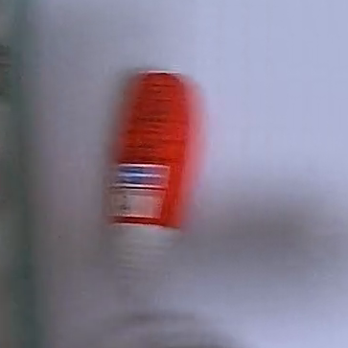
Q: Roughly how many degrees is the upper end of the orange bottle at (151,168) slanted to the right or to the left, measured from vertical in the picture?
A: Right by 8 deg.
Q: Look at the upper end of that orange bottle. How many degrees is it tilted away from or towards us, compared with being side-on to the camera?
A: Away by 14 deg.
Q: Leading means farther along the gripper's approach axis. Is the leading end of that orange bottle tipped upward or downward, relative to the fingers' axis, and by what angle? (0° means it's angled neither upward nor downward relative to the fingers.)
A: Up by 56 deg.
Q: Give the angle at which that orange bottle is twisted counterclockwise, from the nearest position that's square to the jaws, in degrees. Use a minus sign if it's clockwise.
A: -7
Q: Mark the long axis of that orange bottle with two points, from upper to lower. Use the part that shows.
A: (164,72) and (138,264)
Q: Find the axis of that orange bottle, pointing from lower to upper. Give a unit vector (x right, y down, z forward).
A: (0.12, -0.97, 0.22)
